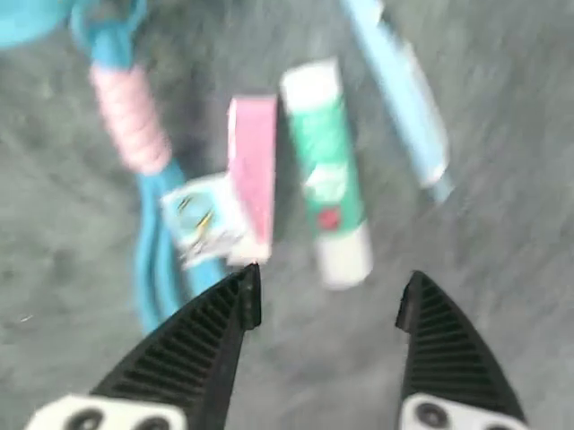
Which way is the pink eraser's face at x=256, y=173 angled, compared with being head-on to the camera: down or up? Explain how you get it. Normal (right, down, forward): x=0.05, y=0.29, z=-0.95
Result: Down
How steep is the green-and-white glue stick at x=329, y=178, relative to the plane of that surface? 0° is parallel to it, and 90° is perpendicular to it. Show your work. Ends: lower x=353, y=287; upper x=305, y=64
Axis, upper to lower (right, down, forward): x=0.24, y=0.92, z=0.30
Other normal: x=0.05, y=0.29, z=-0.95
Result: 0°
